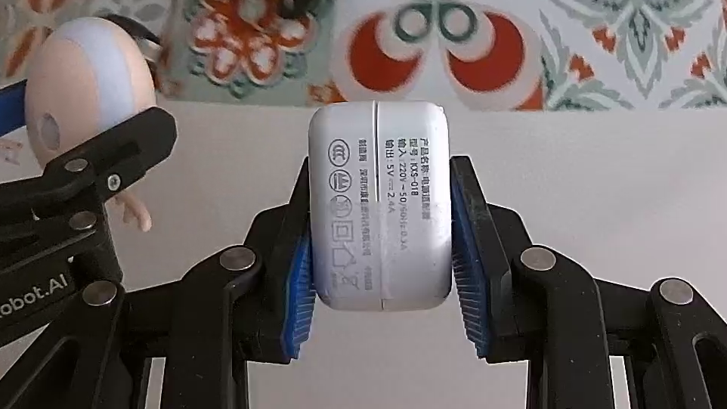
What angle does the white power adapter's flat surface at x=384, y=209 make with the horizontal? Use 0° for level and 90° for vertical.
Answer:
12 deg.
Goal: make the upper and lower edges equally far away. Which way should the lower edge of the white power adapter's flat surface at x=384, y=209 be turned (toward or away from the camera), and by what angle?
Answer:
Turn it 6 deg toward the camera.
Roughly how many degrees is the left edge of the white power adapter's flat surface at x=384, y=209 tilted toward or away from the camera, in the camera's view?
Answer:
1 deg away.
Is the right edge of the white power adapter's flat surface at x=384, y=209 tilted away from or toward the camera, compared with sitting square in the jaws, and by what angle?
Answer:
1 deg toward.
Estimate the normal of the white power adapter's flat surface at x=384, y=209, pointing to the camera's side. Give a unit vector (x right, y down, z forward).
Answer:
x=-0.06, y=0.09, z=-0.99
